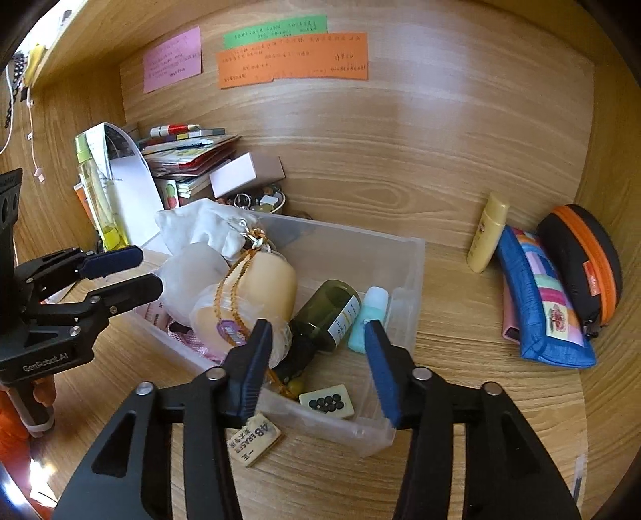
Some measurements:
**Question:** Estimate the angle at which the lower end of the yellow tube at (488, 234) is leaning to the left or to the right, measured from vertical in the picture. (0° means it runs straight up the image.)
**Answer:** 19° to the left.

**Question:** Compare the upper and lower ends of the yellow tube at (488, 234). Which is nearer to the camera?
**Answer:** The upper end.

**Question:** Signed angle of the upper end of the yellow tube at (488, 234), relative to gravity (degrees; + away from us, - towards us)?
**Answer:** -1

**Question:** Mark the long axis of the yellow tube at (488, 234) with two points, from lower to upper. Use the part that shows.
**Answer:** (473, 272) and (500, 195)

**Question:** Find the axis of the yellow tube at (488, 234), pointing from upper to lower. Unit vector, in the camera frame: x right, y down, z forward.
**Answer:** [0.04, 0.78, 0.62]

